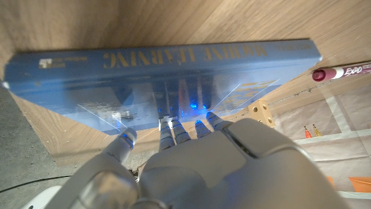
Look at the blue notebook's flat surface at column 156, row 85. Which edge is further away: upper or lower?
Lower.
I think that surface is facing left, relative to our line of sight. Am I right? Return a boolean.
False
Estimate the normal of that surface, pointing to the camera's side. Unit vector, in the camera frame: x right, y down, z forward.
x=0.21, y=0.91, z=-0.37
